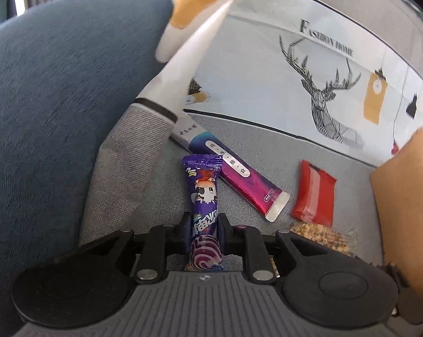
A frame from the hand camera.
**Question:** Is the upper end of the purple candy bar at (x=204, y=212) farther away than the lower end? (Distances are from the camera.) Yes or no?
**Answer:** Yes

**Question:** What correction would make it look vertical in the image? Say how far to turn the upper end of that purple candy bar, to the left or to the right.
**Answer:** Turn it 5 degrees right

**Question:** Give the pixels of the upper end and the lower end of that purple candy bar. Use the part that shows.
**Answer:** (x=199, y=154) and (x=209, y=269)

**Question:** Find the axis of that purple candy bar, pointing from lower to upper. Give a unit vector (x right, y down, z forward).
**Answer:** x=-0.09, y=-0.89, z=0.45

